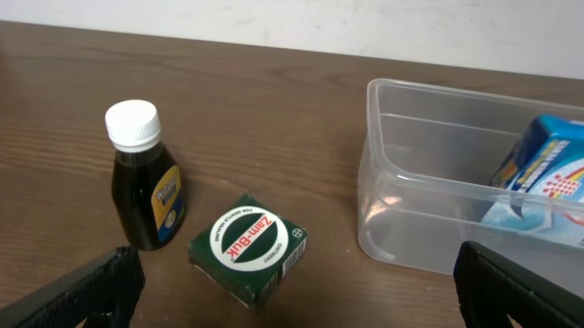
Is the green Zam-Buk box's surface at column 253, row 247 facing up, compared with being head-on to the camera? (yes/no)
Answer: yes
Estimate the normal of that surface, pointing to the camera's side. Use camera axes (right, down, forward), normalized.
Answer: (0.10, -0.73, -0.68)
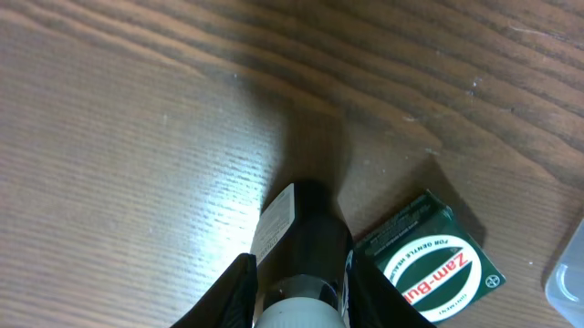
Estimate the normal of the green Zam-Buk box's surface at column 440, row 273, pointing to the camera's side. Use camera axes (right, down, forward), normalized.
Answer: (0.04, 0.27, -0.96)
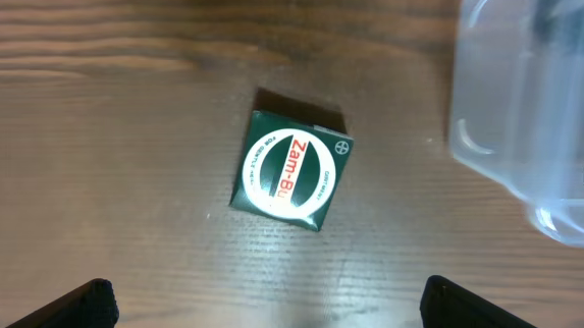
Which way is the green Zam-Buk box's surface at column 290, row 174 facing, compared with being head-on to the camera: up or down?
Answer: down
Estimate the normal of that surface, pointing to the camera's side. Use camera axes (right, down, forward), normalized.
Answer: (0.03, 0.23, -0.97)
